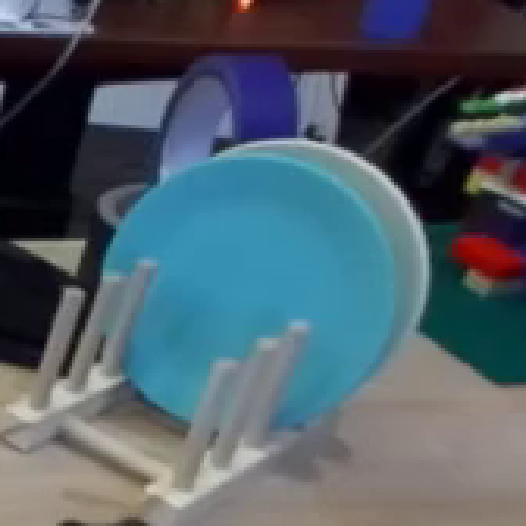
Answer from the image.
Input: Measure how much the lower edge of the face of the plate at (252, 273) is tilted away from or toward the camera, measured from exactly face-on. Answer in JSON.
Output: {"direction": "away", "degrees": 7}
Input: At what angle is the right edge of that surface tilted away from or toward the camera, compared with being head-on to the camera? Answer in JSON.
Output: {"direction": "toward", "degrees": 25}
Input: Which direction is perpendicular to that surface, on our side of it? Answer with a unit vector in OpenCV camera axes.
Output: (-0.42, 0.10, -0.90)
